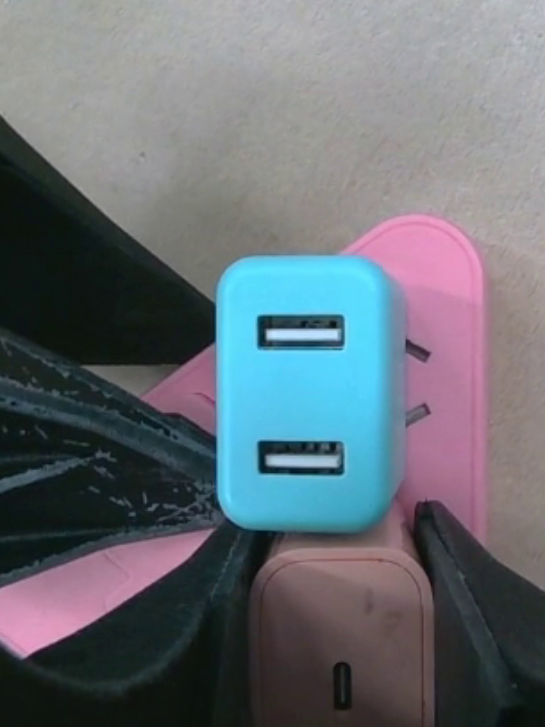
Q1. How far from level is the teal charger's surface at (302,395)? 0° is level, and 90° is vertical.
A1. 14°

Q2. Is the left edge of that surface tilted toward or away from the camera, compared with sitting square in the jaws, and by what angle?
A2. 4° away from the camera

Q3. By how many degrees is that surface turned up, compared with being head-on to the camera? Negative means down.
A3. -3

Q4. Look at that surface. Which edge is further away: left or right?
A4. The left edge

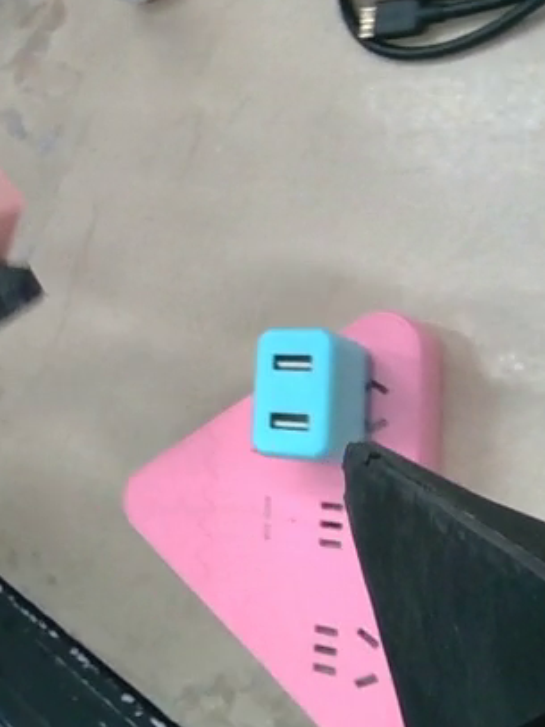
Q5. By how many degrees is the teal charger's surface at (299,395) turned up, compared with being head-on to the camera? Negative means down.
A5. 6

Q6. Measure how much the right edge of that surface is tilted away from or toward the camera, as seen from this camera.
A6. 21° toward the camera

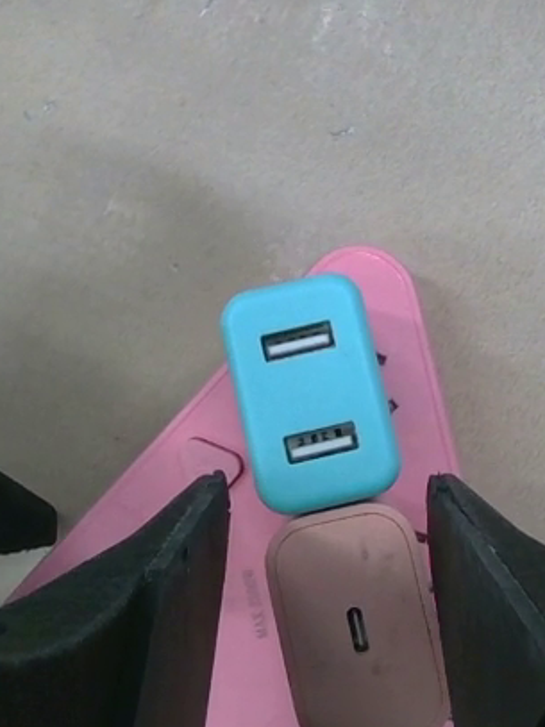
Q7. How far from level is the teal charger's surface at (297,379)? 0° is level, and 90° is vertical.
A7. 11°

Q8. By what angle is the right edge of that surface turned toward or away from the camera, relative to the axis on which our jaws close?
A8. 3° toward the camera

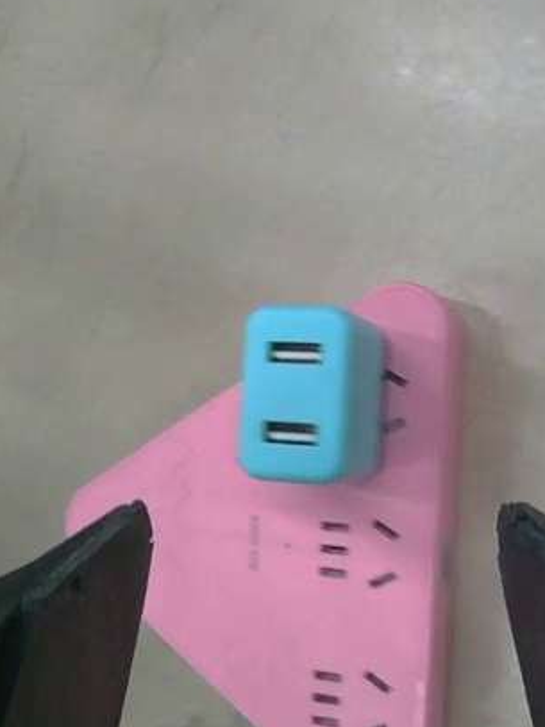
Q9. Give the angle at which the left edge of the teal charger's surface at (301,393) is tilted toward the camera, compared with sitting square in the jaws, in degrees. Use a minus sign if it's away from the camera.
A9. -15

